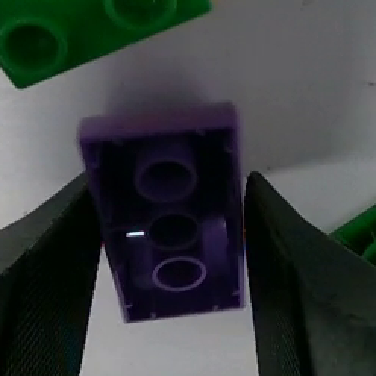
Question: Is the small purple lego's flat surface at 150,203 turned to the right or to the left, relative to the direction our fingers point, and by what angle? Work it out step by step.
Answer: Normal (right, down, forward): (0.07, 0.68, -0.73)
Fingers: (0.02, -0.85, 0.53)
Result: right by 5 degrees

